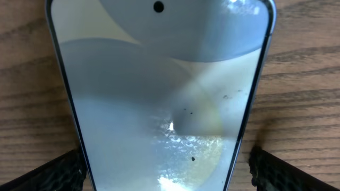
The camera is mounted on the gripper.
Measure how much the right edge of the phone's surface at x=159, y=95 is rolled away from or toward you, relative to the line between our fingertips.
Toward by 1°
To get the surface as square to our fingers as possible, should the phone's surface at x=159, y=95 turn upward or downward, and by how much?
Turn it up by 1°
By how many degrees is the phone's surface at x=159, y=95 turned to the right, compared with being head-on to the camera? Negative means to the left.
-5
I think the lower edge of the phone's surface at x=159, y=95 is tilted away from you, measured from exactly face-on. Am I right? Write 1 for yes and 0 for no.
1
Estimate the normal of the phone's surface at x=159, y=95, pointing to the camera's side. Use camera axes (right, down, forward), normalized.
x=-0.03, y=0.46, z=-0.89
